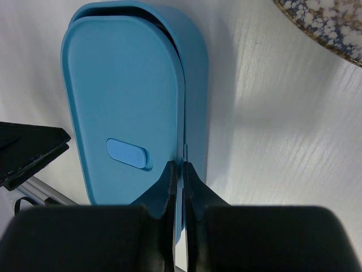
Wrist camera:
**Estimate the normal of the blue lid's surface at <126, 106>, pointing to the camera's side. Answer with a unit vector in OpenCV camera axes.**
[-0.49, 0.37, -0.79]

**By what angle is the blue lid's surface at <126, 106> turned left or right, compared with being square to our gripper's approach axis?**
31 deg left.

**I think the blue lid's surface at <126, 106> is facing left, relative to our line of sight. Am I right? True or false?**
True.

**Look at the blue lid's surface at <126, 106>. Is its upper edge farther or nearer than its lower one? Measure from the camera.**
Nearer.

